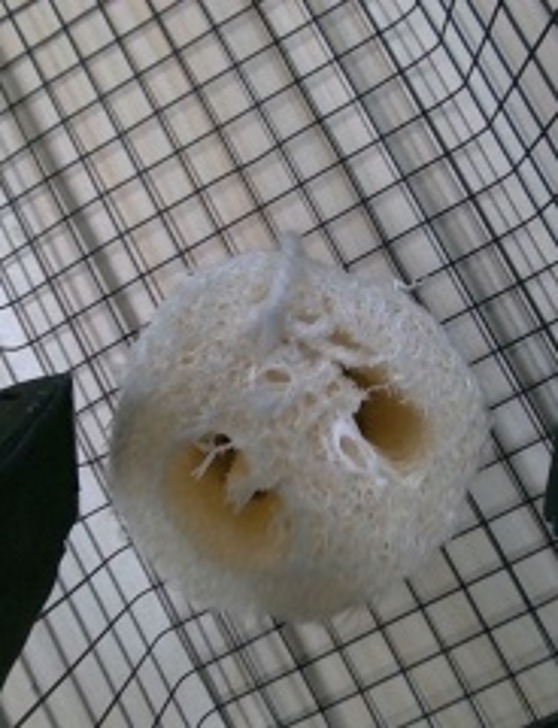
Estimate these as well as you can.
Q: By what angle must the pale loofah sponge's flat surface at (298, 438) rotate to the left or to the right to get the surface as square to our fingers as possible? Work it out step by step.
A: Normal (right, down, forward): [-0.01, 0.25, -0.97]
Fingers: [-0.05, -0.31, 0.95]
Result: turn it 3° to the right
